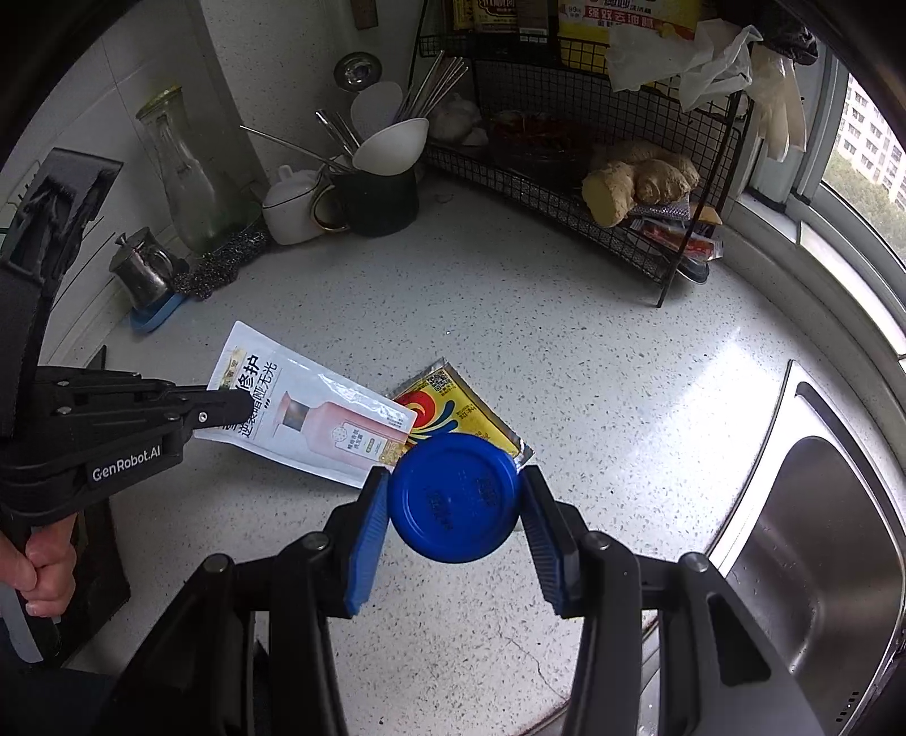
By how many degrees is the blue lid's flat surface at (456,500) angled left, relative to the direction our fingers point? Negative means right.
1
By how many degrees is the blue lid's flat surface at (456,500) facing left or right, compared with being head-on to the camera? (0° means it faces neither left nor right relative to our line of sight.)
0°
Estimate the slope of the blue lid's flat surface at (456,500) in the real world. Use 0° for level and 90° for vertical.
8°
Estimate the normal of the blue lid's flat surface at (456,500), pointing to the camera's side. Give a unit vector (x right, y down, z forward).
[-0.02, -0.44, -0.90]
